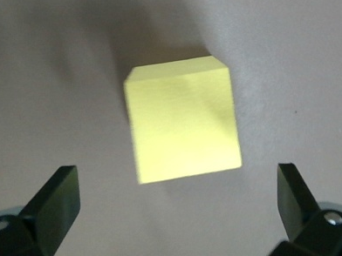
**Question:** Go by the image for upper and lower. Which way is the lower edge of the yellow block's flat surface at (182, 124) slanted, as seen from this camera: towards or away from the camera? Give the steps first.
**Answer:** Normal (right, down, forward): (-0.02, 0.31, -0.95)
Result: Away

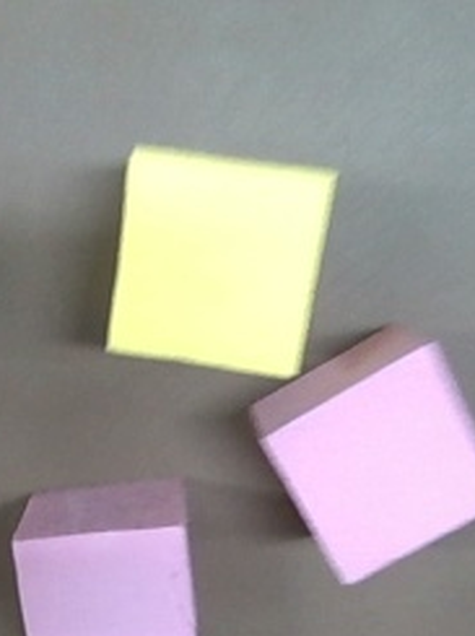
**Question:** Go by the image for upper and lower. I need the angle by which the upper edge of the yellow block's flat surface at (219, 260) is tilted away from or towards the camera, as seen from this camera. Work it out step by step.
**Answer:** Normal (right, down, forward): (0.02, 0.16, -0.99)
Result: 6° towards

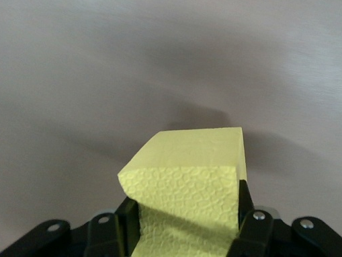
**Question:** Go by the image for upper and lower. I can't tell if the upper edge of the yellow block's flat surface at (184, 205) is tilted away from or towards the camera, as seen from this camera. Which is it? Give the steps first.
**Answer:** Normal (right, down, forward): (-0.26, 0.32, -0.91)
Result: Towards

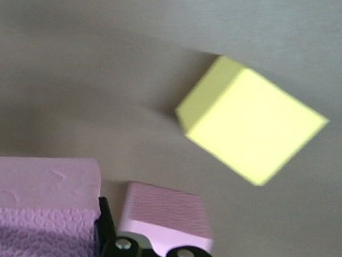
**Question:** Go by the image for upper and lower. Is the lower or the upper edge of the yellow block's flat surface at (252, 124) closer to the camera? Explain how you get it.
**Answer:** Normal (right, down, forward): (0.04, 0.36, -0.93)
Result: Upper

